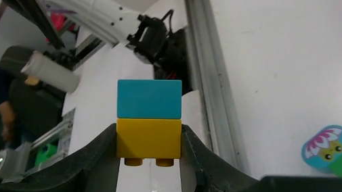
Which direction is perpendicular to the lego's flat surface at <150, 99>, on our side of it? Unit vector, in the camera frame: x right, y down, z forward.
(0.03, -0.10, -0.99)

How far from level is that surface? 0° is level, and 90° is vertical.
49 degrees

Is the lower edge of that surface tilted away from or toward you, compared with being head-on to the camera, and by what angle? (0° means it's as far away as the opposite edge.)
toward by 5 degrees

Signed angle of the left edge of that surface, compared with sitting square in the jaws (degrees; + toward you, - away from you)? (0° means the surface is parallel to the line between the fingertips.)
0

